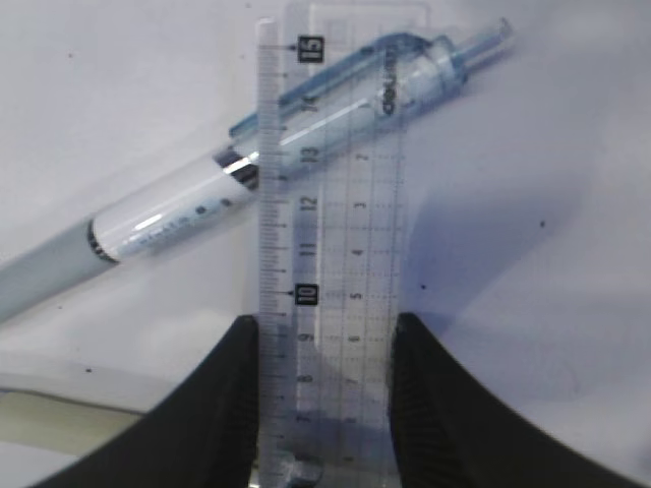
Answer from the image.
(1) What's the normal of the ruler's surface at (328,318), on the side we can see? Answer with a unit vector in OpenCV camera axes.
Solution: (0.06, 0.26, -0.96)
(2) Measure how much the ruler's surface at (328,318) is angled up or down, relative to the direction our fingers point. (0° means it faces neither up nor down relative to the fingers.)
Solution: 12° up
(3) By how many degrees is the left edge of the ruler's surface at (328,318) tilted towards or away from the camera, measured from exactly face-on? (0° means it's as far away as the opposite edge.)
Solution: 4° towards
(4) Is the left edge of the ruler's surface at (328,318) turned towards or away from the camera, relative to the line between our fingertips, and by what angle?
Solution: 2° towards
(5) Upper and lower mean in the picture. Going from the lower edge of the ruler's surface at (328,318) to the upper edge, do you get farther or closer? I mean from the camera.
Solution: closer
